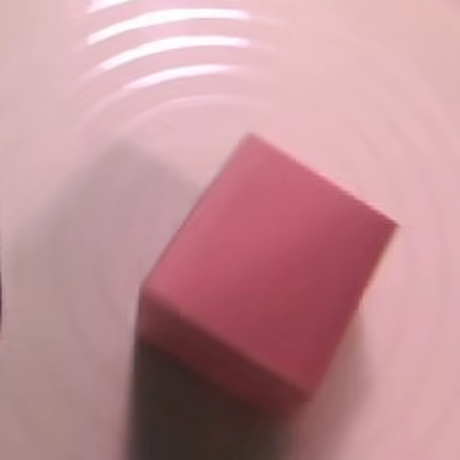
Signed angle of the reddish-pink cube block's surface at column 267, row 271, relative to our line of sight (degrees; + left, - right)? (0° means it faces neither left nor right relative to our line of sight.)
-5

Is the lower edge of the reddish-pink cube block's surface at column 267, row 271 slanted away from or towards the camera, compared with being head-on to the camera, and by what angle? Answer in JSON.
{"direction": "towards", "degrees": 16}

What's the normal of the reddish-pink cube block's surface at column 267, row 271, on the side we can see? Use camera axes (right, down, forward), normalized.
x=0.04, y=-0.31, z=-0.95

